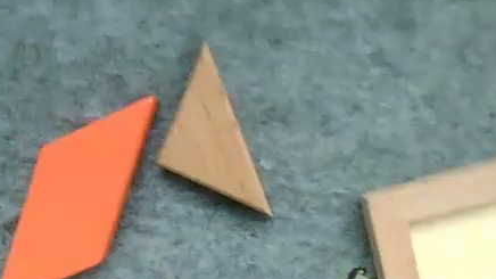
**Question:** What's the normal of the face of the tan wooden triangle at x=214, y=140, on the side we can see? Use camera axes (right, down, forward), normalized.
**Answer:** x=0.06, y=-0.01, z=-1.00

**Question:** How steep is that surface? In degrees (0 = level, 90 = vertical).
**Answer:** 1°

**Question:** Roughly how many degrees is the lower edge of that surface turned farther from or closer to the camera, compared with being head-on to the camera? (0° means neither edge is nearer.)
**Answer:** 0°

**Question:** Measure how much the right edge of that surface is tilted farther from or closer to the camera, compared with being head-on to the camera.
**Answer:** 0°

